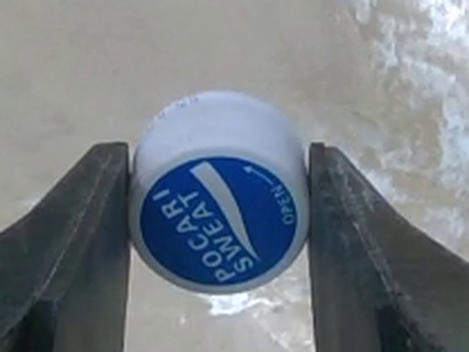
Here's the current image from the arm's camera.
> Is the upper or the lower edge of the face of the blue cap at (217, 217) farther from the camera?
Lower.
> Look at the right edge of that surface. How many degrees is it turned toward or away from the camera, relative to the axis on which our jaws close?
4 deg away.
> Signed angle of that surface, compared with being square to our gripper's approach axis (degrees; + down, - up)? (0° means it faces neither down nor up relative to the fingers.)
-31
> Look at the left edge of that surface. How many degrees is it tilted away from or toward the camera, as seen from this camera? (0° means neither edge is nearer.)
3 deg toward.
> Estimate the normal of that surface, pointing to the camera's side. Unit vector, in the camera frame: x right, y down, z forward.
(0.07, 0.45, -0.89)
